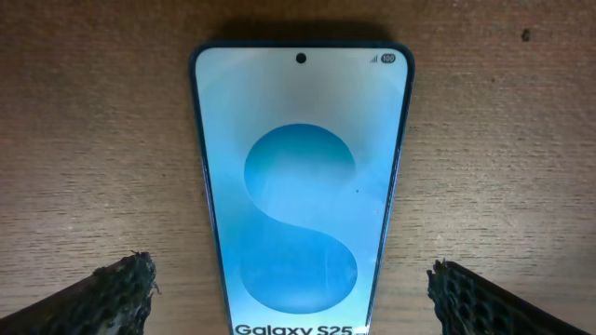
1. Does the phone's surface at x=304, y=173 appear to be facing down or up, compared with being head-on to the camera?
Down
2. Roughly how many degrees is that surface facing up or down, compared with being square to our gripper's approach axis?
1 degree down
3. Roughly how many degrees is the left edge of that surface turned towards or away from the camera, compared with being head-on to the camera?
1 degree towards
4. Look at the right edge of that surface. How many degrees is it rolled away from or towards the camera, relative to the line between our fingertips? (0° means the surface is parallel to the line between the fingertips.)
0 degrees
